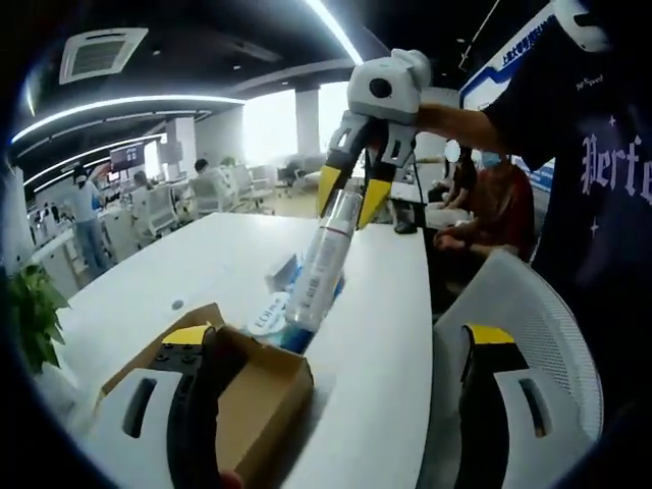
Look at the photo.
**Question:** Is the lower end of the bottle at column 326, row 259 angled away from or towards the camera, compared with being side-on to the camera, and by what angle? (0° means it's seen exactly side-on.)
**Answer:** towards by 14°

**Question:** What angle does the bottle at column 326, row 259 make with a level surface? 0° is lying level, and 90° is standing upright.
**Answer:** 42°

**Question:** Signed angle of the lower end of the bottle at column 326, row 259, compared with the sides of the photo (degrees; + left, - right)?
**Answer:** 19

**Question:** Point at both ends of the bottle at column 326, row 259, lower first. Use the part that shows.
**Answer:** column 303, row 328 and column 349, row 190

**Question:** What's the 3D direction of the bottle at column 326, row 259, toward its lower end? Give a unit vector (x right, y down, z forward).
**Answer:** (-0.31, 0.91, -0.28)

